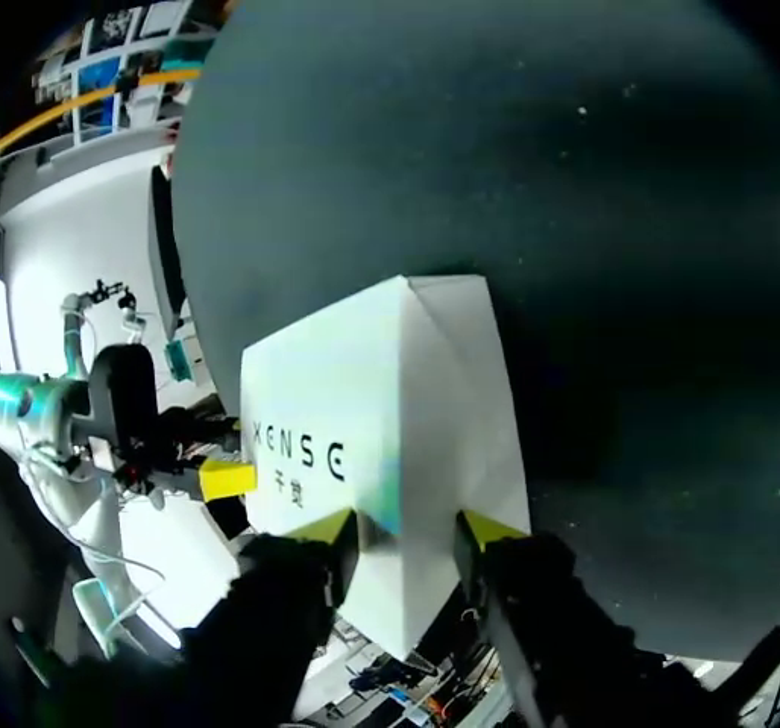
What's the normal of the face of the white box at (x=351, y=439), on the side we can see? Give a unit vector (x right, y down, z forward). x=-0.75, y=-0.04, z=-0.66
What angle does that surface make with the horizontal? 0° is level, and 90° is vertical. 21 degrees
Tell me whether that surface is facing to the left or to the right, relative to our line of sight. Left
